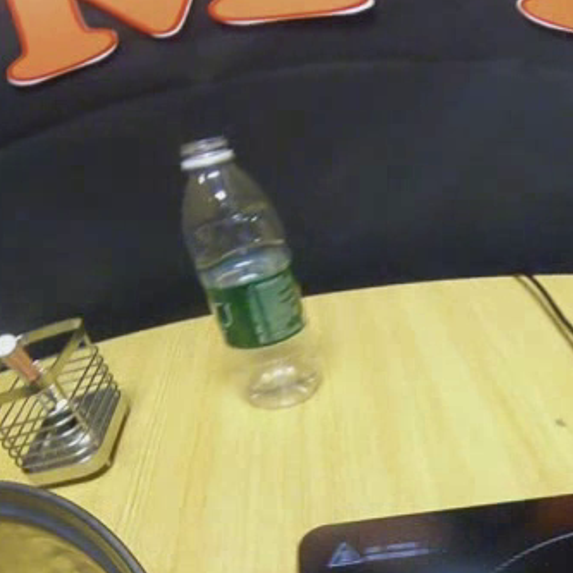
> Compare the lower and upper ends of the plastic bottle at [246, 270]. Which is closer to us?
the upper end
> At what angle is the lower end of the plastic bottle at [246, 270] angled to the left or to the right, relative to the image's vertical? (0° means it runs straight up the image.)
19 degrees to the right
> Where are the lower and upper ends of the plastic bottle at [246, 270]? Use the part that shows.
[290, 405] and [198, 141]
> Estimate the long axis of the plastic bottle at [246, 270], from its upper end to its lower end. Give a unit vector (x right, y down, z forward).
(0.24, 0.94, 0.23)
